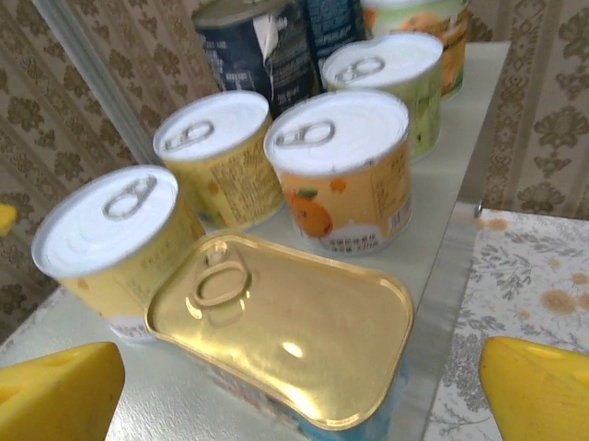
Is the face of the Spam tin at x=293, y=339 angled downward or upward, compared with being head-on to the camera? Upward.
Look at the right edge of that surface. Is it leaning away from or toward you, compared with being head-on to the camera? Toward me.
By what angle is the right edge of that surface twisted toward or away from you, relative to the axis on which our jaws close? Toward me by 14 degrees.
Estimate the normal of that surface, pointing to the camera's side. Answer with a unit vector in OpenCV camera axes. x=-0.25, y=-0.67, z=-0.70
